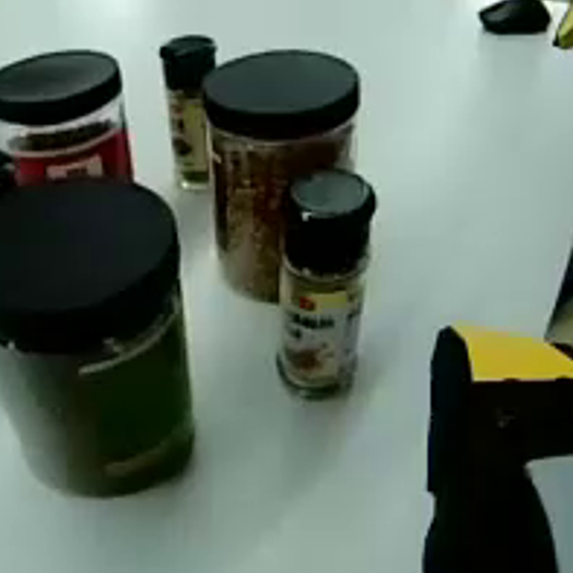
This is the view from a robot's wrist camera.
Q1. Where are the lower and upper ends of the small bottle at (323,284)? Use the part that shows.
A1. (317,397) and (324,170)

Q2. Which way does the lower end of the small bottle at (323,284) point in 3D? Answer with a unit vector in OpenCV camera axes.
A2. x=0.03, y=0.78, z=0.62

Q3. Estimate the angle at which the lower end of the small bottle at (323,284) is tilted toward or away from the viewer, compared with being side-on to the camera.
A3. 40° away from the viewer

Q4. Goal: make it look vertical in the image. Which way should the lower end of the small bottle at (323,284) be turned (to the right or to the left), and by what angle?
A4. turn it 2° to the right

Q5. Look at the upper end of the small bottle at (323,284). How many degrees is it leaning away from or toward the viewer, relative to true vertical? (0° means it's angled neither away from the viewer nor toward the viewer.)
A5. 4° away from the viewer

